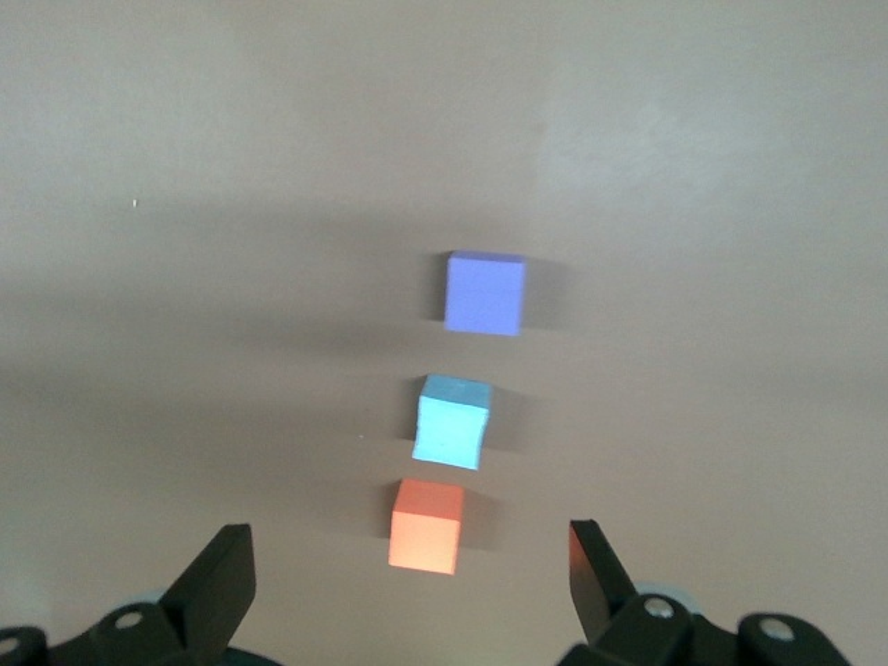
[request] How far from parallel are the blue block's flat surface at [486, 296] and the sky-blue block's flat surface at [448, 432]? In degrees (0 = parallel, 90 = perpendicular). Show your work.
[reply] Normal (right, down, forward): x=-0.10, y=0.23, z=-0.97
Other normal: x=-0.16, y=0.25, z=-0.95
Result: 4 deg
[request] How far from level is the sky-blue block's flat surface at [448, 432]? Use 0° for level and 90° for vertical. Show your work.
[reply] Normal (right, down, forward): x=-0.16, y=0.25, z=-0.95
Up: x=-0.11, y=0.27, z=-0.96
Result: 3 deg
